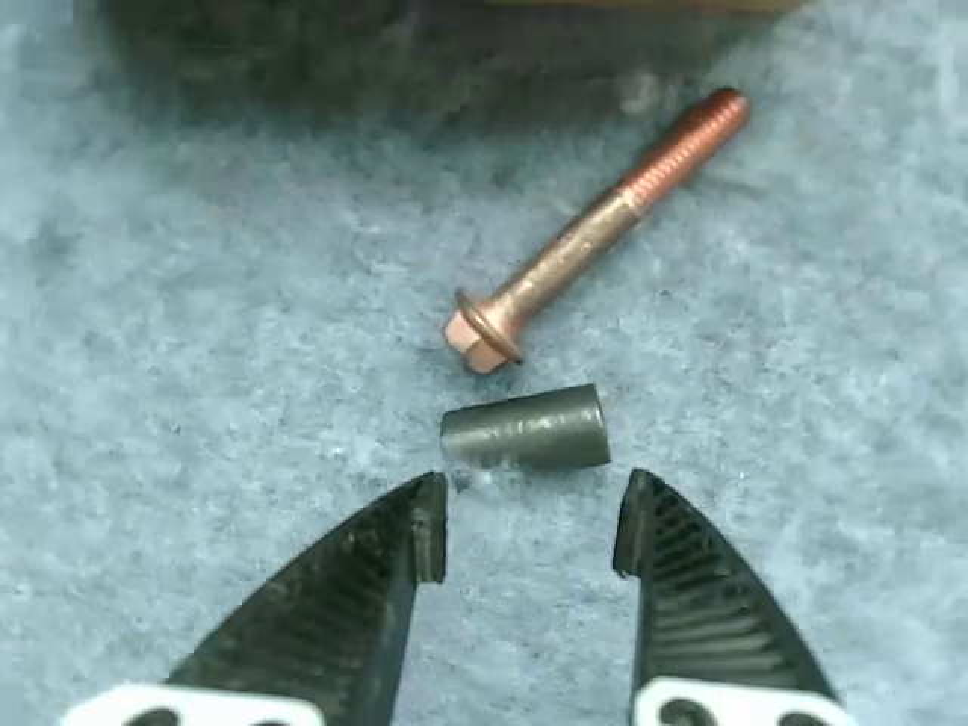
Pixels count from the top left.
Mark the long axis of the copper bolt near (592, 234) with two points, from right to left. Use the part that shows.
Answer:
(743, 95) and (460, 356)
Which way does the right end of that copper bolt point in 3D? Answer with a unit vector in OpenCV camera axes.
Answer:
x=0.73, y=-0.67, z=-0.14
